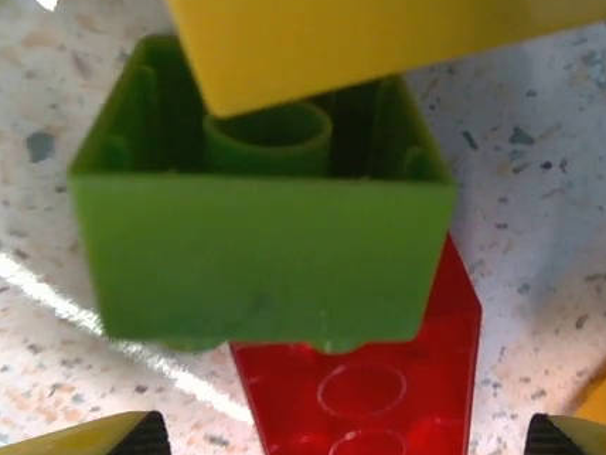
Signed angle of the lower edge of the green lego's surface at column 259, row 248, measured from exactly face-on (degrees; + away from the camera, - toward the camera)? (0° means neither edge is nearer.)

39

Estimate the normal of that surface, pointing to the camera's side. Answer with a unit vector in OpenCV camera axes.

(0.04, 0.60, -0.80)

